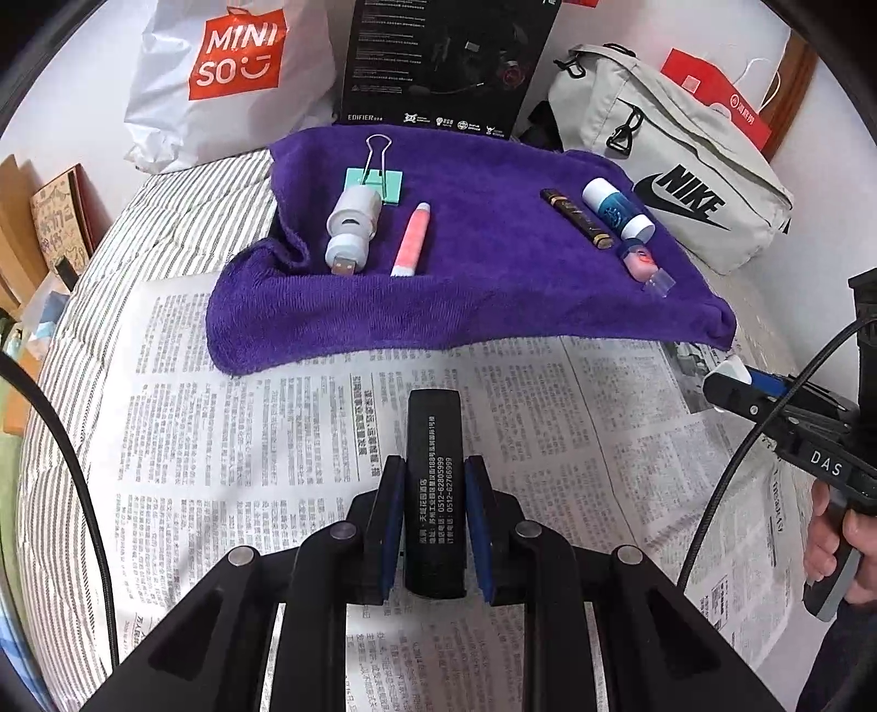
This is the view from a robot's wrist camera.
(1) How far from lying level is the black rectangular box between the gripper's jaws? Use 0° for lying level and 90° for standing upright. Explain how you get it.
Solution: Ends: upper <433, 388>; lower <435, 599>
Axis, lower to upper (right, down, forward): (-0.02, -0.85, 0.53)
Up: (0.19, -0.54, -0.82)
Result: 1°.
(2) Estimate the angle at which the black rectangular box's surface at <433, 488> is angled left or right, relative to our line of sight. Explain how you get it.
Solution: Normal (right, down, forward): (0.04, -0.53, -0.84)
Result: Right by 2°.
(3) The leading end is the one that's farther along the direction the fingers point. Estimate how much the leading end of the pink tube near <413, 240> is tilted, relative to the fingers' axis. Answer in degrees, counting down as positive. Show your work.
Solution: Ends: upper <425, 202>; lower <401, 279>
Axis, lower to upper (right, down, forward): (0.13, -0.82, 0.56)
Fingers: (-0.03, -0.19, 0.98)
Result: -45
